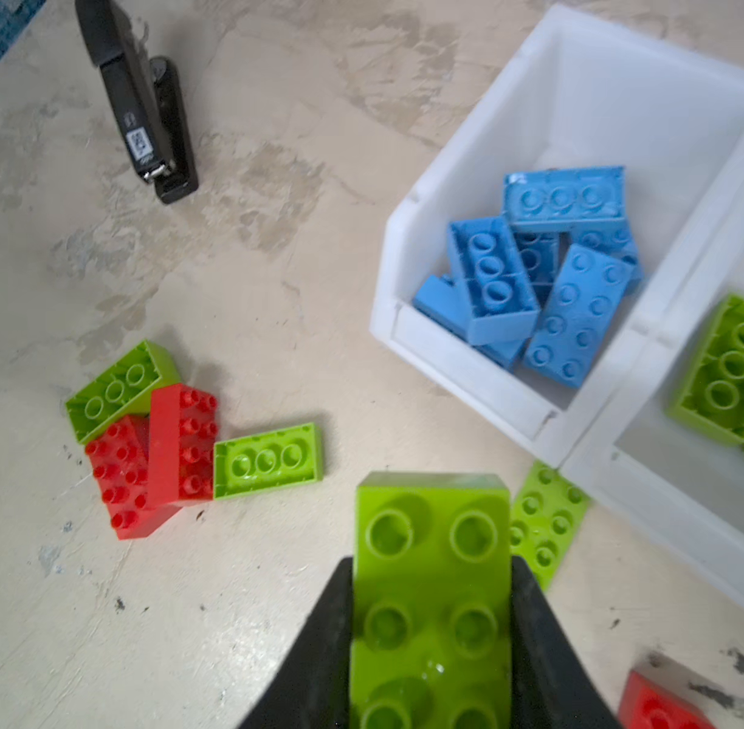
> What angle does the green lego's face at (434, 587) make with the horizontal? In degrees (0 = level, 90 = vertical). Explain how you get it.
Normal (right, down, forward): x=-0.13, y=-0.13, z=-0.98
Up: x=-0.30, y=-0.29, z=-0.91
Result: 14°
